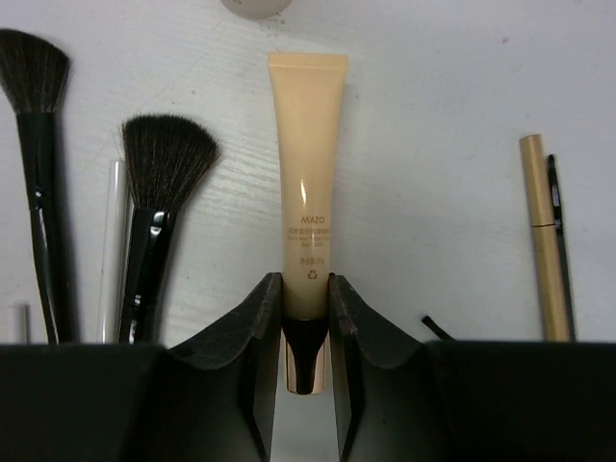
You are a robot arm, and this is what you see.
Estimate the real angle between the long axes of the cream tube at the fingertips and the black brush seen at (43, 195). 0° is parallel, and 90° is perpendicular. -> 6°
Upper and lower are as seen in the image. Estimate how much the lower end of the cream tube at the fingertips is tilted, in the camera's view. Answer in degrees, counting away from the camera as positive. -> -1
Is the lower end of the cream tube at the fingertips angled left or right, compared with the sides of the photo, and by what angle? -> Left by 1°
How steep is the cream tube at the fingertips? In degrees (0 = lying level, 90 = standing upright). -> 2°
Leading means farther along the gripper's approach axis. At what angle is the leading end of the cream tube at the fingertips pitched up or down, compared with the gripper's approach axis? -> Up by 41°
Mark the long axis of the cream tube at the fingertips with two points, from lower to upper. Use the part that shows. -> (303, 394) and (306, 53)
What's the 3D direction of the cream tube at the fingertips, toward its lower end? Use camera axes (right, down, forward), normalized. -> [-0.01, 1.00, -0.01]
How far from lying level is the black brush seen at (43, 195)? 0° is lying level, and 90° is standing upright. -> 0°
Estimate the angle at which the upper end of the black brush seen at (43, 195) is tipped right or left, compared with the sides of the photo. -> Left by 6°
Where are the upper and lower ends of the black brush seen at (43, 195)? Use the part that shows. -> (25, 32) and (60, 343)
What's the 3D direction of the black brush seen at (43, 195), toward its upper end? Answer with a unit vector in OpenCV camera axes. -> [-0.09, -1.00, -0.03]
